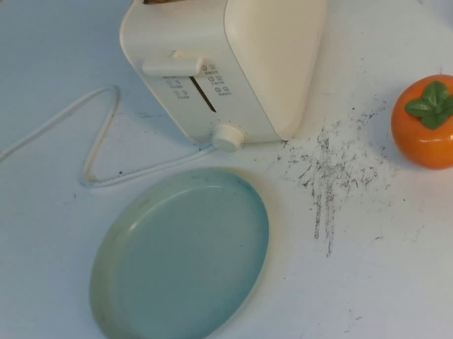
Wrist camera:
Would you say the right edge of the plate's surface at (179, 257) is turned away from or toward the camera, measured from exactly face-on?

Toward

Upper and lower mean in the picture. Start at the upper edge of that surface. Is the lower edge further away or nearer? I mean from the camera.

Nearer

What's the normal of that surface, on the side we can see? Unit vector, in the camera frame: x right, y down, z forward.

x=-0.47, y=-0.54, z=-0.70

